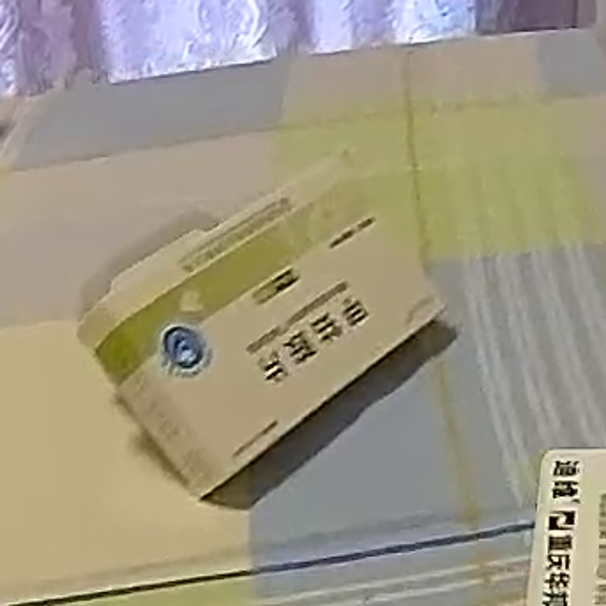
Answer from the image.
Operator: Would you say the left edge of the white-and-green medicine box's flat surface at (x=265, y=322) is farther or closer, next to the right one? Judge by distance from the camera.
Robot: Closer.
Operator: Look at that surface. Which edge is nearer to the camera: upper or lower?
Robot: Lower.
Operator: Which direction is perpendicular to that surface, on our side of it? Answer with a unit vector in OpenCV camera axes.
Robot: x=0.46, y=-0.41, z=-0.79
